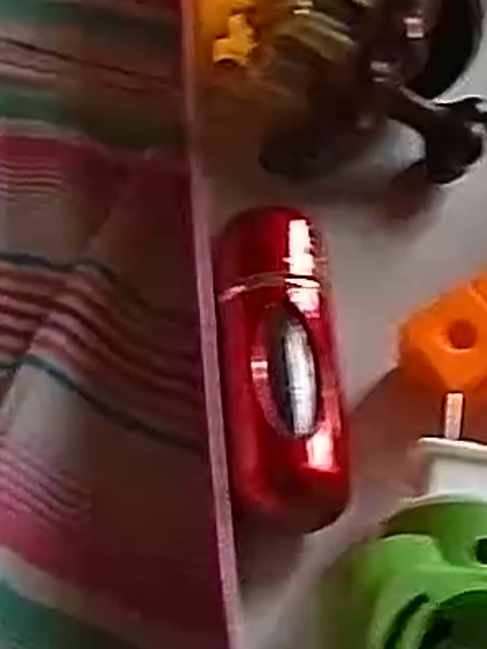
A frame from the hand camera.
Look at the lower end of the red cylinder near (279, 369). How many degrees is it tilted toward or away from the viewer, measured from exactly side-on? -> 30 degrees toward
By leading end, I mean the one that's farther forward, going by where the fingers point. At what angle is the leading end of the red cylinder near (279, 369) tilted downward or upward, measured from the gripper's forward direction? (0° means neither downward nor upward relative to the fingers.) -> 33 degrees up
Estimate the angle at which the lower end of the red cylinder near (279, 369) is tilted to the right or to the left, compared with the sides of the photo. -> 4 degrees right
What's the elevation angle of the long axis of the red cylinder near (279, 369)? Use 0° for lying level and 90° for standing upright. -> 2 degrees
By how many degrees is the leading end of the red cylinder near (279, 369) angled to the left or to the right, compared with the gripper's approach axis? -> 3 degrees left
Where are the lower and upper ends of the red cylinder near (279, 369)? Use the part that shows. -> (290, 531) and (267, 207)
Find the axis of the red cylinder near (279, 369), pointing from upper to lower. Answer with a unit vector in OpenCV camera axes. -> [0.04, 0.85, -0.52]
